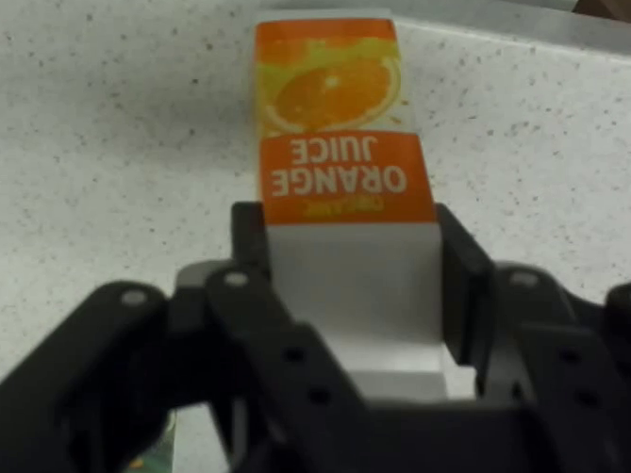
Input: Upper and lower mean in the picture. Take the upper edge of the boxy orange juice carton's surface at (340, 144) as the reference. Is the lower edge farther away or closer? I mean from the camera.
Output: closer
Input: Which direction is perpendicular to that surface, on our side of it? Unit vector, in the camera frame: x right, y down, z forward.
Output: x=0.03, y=-0.37, z=-0.93
